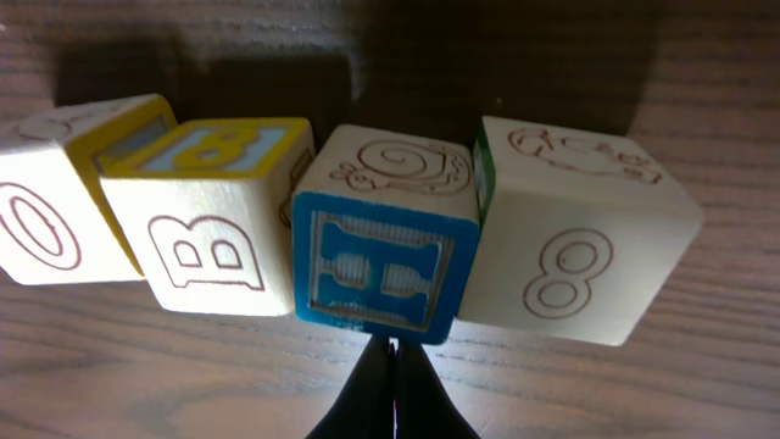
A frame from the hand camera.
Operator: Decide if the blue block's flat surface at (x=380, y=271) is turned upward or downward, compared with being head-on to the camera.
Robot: down
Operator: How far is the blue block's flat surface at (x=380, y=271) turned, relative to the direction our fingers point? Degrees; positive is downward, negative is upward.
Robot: 7
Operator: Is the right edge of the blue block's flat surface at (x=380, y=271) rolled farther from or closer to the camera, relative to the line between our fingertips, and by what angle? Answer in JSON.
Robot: {"direction": "closer", "degrees": 7}
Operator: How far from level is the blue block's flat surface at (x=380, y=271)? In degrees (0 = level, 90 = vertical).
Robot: 1 degree
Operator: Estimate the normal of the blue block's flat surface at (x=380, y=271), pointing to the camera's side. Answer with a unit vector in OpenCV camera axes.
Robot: (-0.13, 0.53, -0.84)
